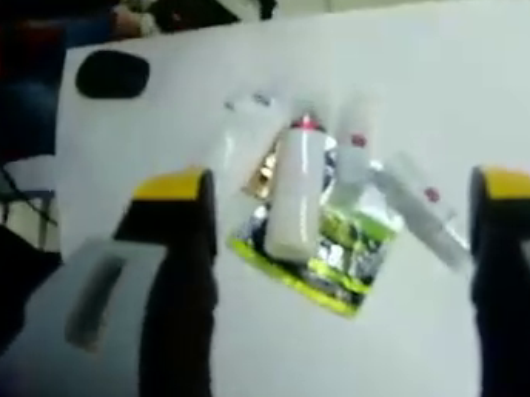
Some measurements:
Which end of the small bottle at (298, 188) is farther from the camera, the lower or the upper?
upper
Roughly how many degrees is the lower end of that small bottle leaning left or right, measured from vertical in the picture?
6 degrees left
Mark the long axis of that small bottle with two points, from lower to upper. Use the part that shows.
(291, 261) and (306, 113)
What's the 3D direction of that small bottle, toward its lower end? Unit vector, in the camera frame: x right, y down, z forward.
[-0.16, 0.87, -0.47]
